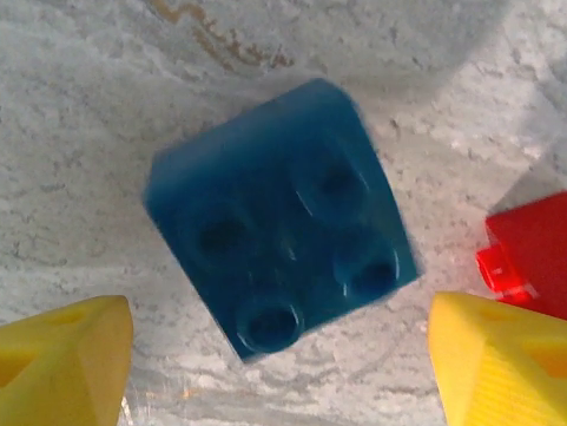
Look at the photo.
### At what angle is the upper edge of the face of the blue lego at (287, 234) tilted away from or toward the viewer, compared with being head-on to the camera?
29° toward the viewer

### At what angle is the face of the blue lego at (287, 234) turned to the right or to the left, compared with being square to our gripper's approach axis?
4° to the right

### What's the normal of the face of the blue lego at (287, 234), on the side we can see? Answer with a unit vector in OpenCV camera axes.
(0.08, 0.44, -0.89)

